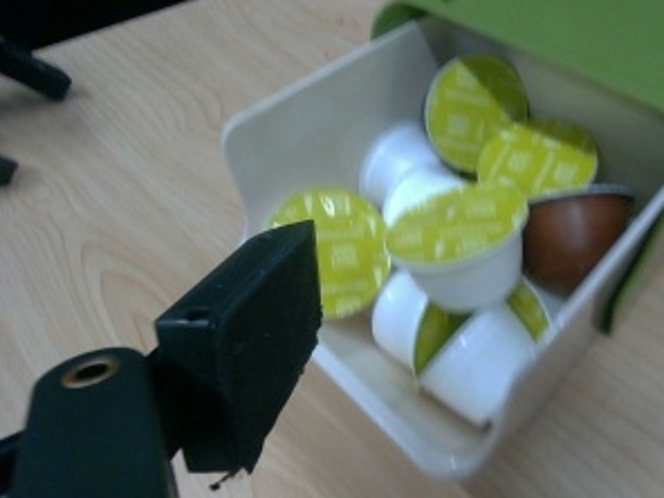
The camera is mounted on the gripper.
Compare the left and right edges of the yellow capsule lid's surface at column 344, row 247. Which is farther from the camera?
right
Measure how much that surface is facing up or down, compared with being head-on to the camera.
2° up
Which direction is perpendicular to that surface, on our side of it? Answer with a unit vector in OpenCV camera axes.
(0.15, -0.04, -0.99)
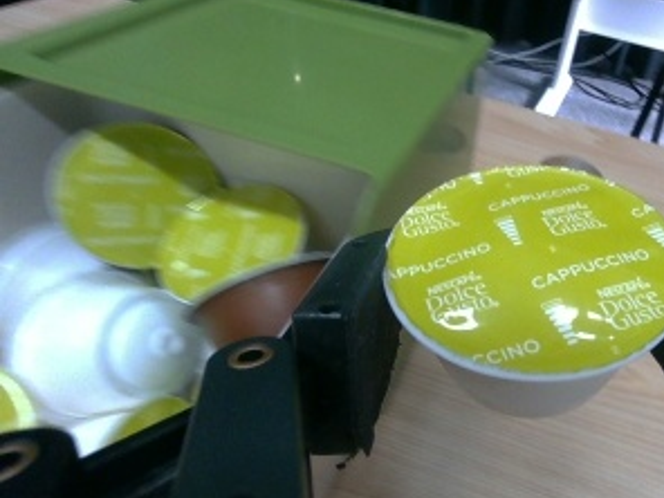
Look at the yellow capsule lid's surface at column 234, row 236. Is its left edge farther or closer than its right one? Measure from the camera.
farther
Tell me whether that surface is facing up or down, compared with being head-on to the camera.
up
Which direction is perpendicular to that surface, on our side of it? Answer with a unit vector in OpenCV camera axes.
(-0.30, -0.54, -0.78)
